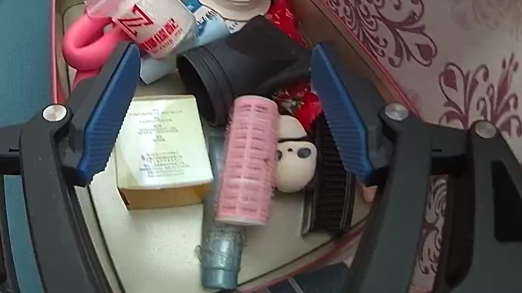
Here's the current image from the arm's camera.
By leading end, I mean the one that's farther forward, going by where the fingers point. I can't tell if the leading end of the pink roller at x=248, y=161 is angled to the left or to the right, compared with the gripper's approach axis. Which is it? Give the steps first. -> Ends: upper x=255, y=96; lower x=240, y=225
Axis, lower to upper (right, down, forward): x=0.07, y=-0.96, z=0.28
Fingers: x=-0.09, y=-0.73, z=0.68
Result: right
